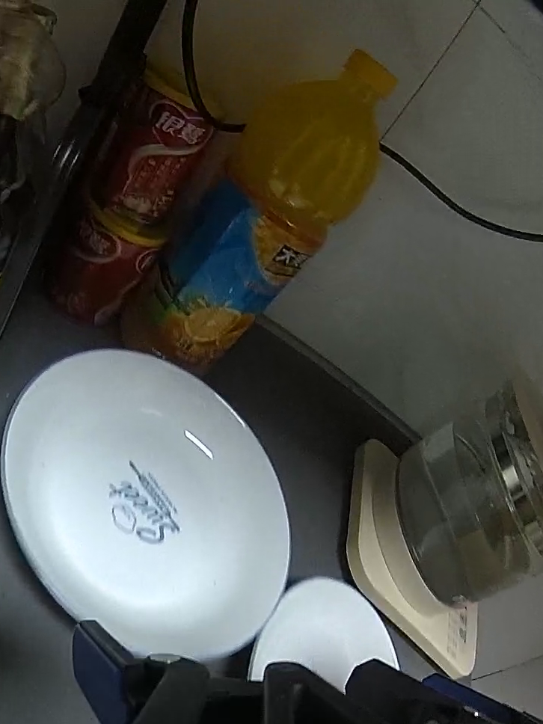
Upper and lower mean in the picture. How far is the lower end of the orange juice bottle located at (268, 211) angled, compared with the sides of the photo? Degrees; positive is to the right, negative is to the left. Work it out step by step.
Ends: lower (147, 362); upper (378, 62)
Result: -38
